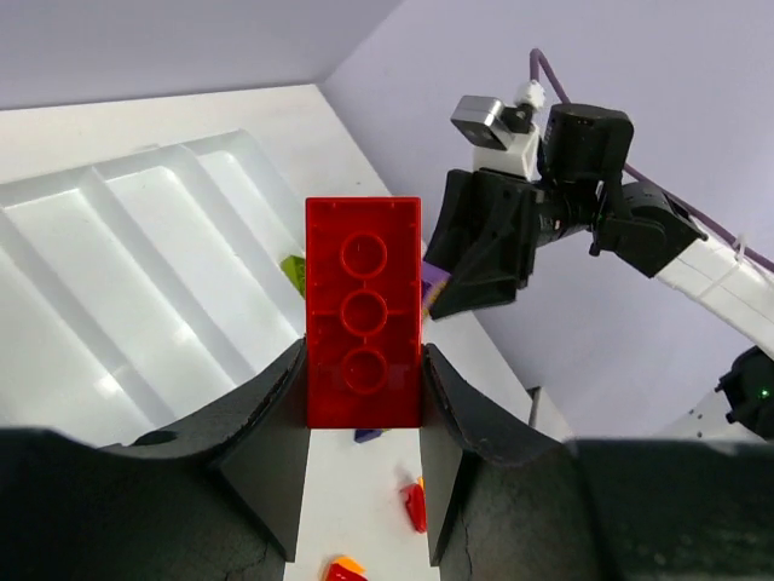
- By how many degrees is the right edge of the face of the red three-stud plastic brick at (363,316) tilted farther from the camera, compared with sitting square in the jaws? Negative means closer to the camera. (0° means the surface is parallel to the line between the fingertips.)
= 1
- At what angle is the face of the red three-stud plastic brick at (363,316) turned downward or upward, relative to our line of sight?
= Down by 4°.
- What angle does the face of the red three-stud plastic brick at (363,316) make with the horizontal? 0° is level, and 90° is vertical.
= 58°.
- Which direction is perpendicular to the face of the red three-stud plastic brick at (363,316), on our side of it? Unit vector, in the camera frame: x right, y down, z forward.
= (0.02, 0.01, -1.00)
